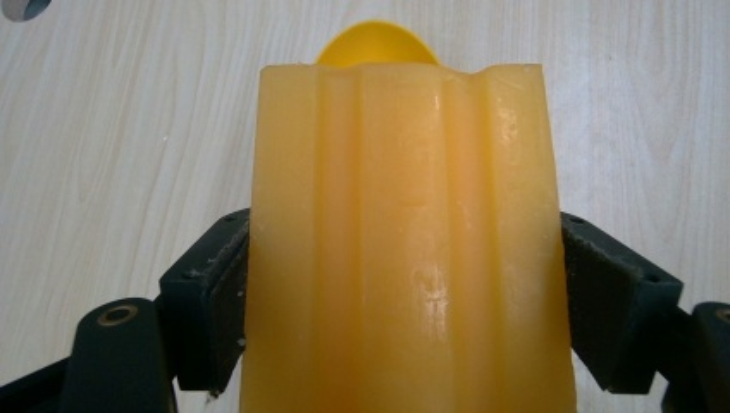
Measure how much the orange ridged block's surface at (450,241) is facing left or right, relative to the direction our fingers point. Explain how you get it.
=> Normal (right, down, forward): (0.05, -0.15, -0.99)
Fingers: (0.00, -0.30, 0.95)
Result: 4 degrees right
